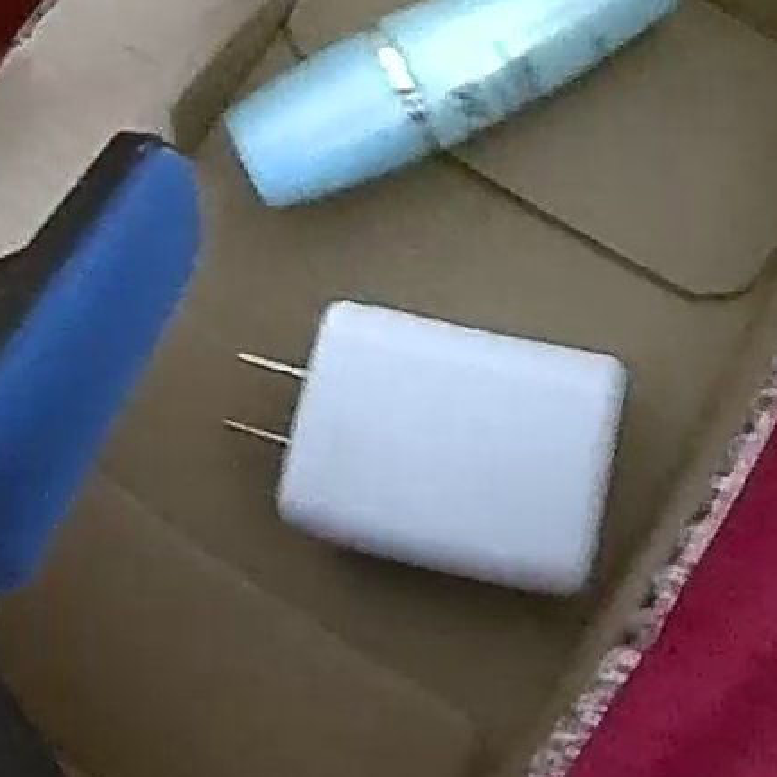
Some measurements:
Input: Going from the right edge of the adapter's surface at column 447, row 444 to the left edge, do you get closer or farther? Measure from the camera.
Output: Farther.
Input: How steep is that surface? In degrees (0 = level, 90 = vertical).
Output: 1°.
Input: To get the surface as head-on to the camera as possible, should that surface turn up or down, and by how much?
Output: Turn it 4° down.
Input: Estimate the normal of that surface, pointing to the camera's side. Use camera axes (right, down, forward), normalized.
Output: [-0.19, -0.11, -0.98]
